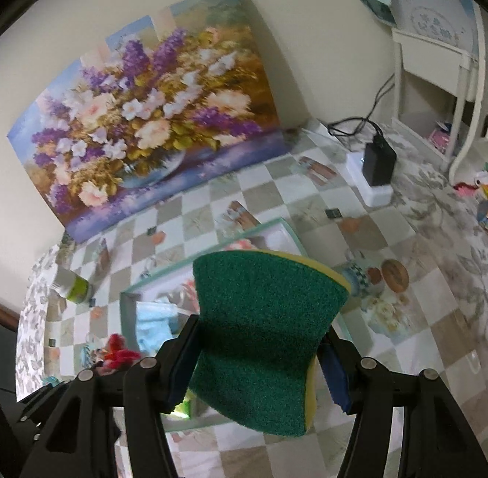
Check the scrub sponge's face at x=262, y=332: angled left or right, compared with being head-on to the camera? Left.
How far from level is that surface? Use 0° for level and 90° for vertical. 34°.
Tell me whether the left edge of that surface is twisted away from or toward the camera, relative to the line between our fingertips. Away from the camera.
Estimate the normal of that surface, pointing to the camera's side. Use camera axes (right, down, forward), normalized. x=-0.35, y=0.01, z=-0.94
